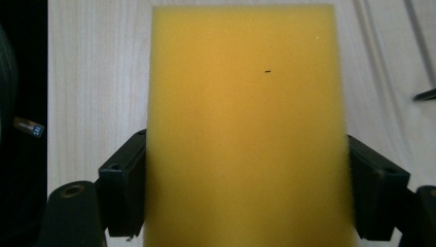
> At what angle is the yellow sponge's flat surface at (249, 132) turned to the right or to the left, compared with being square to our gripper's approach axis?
1 deg left
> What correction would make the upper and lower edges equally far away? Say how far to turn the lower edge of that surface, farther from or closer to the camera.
turn it 3 deg farther from the camera
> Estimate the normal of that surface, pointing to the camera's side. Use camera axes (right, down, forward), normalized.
x=-0.01, y=-0.10, z=-1.00
